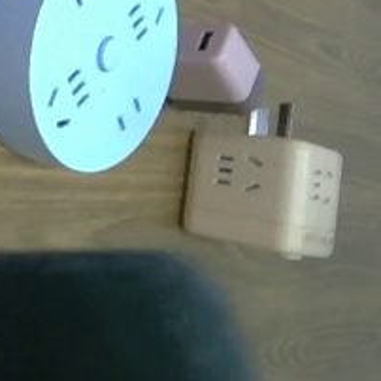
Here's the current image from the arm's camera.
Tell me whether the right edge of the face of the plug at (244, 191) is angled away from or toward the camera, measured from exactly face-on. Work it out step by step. Normal (right, down, forward): x=-0.41, y=-0.09, z=-0.91
Result: Toward
